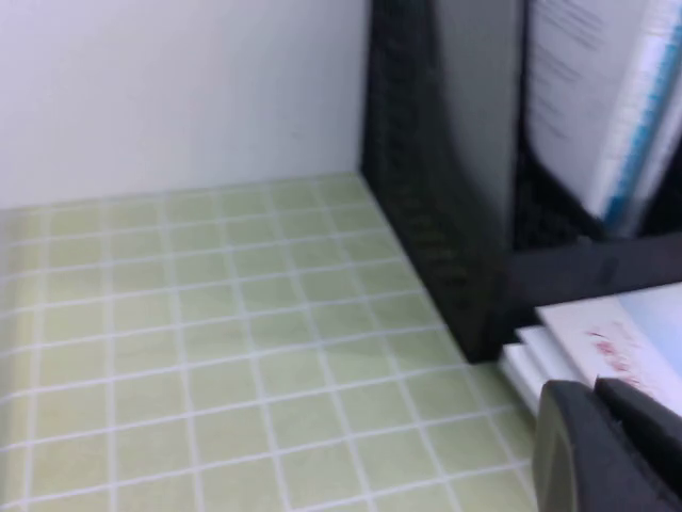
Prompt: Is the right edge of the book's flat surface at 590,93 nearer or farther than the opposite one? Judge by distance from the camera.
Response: nearer

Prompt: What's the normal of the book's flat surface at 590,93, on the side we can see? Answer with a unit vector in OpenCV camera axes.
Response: [-0.94, 0.16, -0.29]

